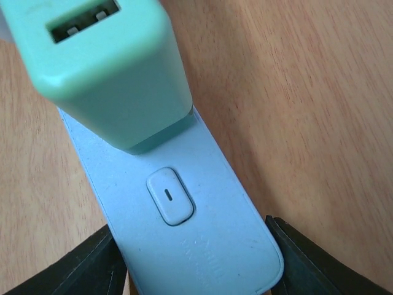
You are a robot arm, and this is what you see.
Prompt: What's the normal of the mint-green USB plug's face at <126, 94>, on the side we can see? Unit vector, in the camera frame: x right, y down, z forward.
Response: x=0.47, y=0.83, z=-0.30

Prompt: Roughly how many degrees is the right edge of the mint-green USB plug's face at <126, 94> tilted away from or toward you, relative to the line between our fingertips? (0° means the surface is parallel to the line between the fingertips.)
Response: 28° away from me

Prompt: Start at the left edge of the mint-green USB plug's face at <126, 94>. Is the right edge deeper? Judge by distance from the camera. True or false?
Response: True

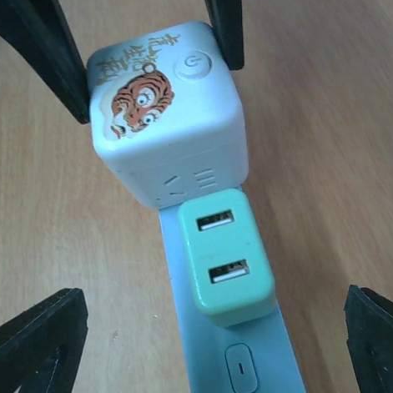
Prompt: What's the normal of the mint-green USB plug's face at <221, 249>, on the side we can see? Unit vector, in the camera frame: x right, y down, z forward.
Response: x=-0.19, y=-0.44, z=-0.88

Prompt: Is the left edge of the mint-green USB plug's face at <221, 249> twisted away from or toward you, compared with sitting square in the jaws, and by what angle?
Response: 8° away from me

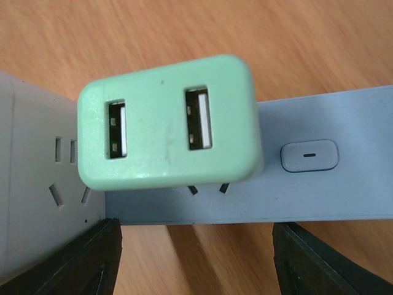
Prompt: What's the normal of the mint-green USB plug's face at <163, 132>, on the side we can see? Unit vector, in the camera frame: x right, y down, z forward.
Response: x=-0.23, y=-0.11, z=-0.97

